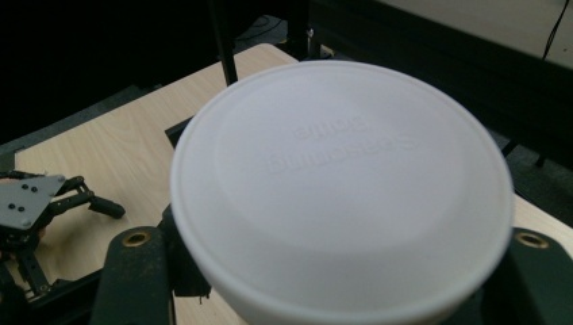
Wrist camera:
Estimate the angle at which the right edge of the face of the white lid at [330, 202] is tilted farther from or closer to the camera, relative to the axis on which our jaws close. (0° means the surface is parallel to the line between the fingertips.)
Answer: Closer by 1°
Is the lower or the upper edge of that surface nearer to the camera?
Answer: Lower
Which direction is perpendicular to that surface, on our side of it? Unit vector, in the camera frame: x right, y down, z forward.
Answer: x=-0.01, y=-0.62, z=-0.79
